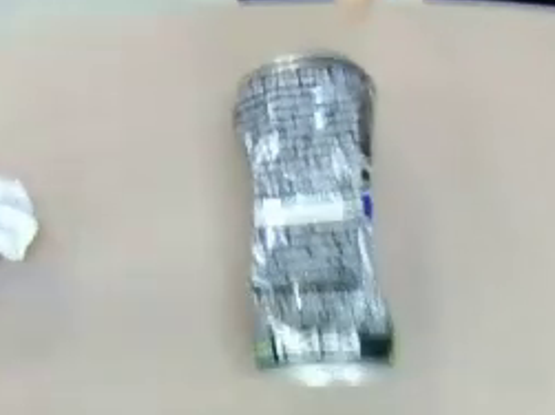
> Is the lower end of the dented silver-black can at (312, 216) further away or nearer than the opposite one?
nearer
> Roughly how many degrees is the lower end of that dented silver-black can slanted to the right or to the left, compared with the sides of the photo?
3° right
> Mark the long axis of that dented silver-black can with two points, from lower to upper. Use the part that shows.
(320, 378) and (301, 55)
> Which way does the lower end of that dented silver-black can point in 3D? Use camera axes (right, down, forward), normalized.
x=0.05, y=0.97, z=-0.25
